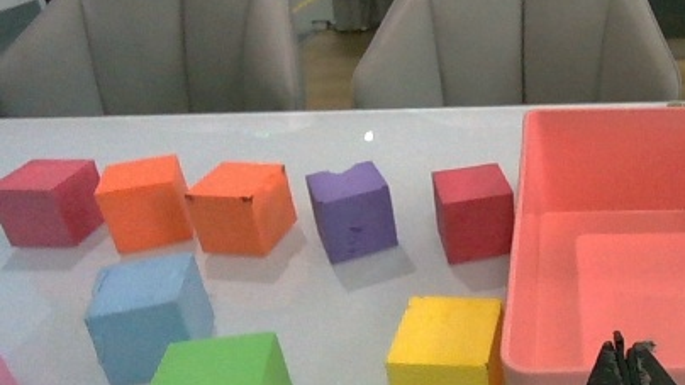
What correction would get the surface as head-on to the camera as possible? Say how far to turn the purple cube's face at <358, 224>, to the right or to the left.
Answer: turn it 17° left
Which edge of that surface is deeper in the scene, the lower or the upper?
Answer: lower
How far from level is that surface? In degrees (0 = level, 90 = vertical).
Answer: 86°
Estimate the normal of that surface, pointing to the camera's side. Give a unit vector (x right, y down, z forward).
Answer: (0.23, 0.49, -0.84)
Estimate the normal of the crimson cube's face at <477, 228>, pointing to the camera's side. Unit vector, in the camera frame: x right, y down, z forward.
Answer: (0.01, 0.50, -0.86)
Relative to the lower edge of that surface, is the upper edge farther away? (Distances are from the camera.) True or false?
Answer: false
